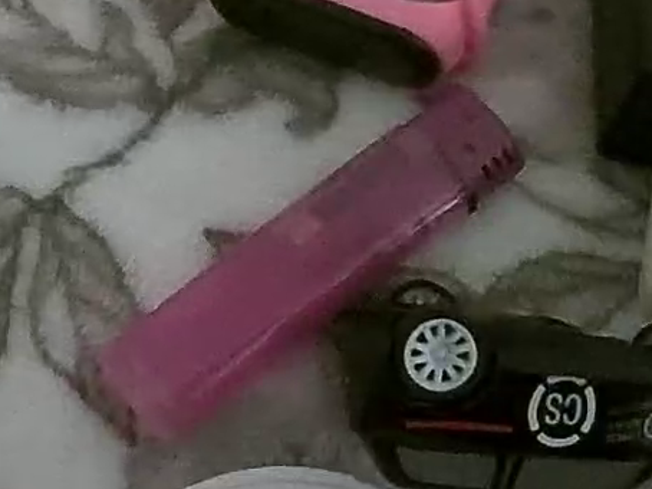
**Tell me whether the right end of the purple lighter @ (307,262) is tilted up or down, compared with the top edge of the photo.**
up

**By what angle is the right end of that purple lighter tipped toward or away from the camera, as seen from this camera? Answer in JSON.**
{"direction": "away", "degrees": 12}

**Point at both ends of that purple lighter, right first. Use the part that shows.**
(495,113) and (122,415)

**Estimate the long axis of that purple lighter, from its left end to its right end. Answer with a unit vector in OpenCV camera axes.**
(0.76, -0.61, 0.22)

